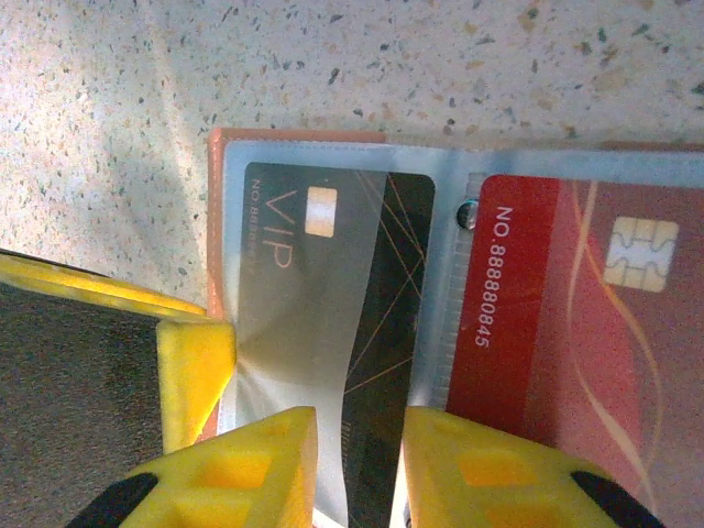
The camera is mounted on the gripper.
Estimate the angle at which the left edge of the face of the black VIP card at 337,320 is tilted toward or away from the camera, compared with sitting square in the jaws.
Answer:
away by 34 degrees
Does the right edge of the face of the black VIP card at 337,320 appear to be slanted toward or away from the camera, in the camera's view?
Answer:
toward
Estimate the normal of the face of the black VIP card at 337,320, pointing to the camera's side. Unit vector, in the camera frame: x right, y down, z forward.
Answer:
[-0.57, 0.05, -0.82]
